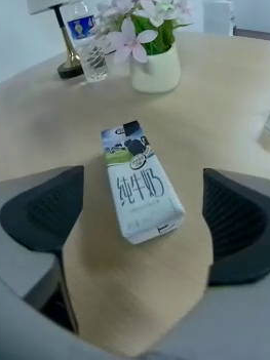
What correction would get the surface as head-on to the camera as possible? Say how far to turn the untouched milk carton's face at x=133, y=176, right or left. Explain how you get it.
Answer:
Normal (right, down, forward): (-0.17, -0.46, -0.87)
Result: Turn it right by 11°
